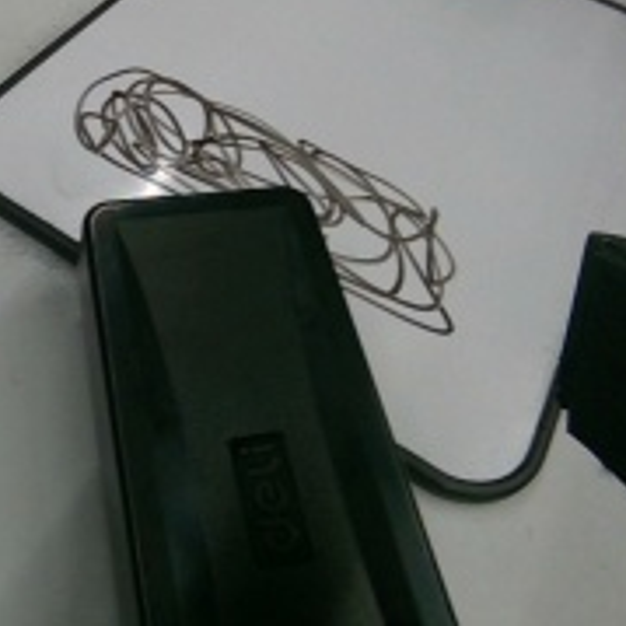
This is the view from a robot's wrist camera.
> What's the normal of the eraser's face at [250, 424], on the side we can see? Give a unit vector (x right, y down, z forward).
(0.28, -0.48, -0.83)
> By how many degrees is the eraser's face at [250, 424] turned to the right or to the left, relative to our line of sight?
14 deg to the right.
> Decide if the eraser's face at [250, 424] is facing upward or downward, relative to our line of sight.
Upward.
